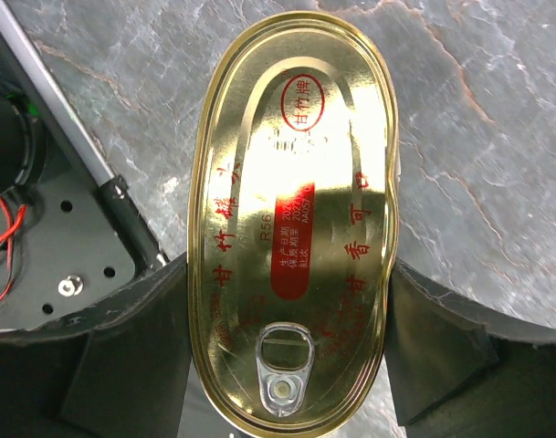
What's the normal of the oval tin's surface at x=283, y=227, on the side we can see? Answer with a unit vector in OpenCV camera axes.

(-0.10, -0.05, -0.99)

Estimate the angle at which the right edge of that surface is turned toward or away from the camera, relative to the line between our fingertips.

toward the camera by 4°

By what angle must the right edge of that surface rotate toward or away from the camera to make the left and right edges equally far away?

turn it away from the camera by 5°

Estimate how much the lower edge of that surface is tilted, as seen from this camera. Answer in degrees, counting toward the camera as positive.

2

